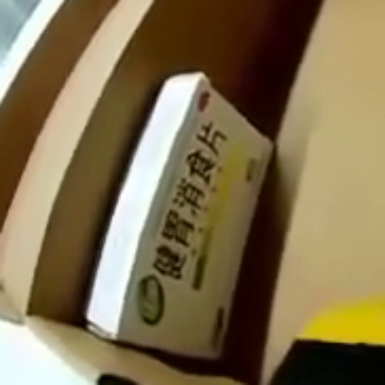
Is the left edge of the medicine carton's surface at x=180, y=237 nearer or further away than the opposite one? Nearer.
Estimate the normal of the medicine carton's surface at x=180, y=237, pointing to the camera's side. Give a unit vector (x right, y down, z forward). (0.67, 0.03, -0.74)
